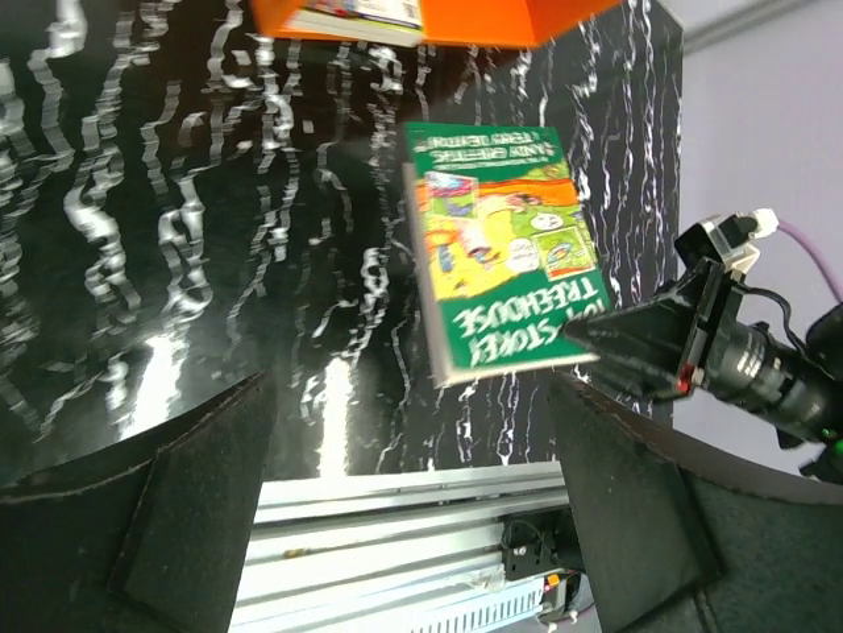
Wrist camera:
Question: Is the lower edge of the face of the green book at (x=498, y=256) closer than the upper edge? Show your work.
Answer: Normal (right, down, forward): [0.19, -0.35, -0.92]
Result: yes

